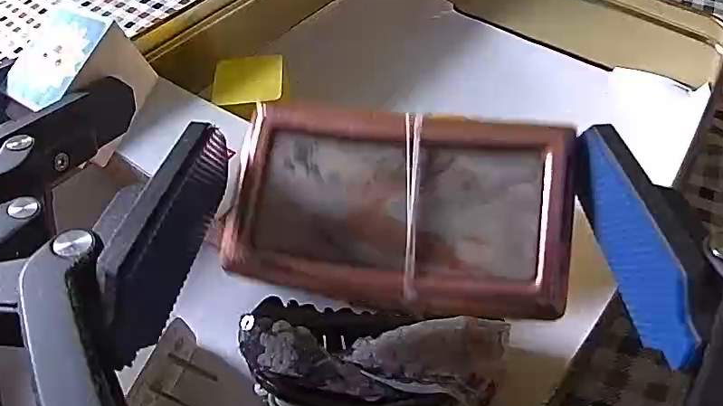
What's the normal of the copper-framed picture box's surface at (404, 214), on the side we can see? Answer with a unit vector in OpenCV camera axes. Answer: x=-0.18, y=-0.26, z=-0.95
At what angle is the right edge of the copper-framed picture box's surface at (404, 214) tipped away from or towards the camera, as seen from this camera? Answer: 6 degrees towards the camera
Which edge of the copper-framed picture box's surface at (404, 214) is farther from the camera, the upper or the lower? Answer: the upper edge
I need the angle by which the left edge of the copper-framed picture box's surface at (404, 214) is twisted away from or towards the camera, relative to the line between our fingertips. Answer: 7 degrees away from the camera
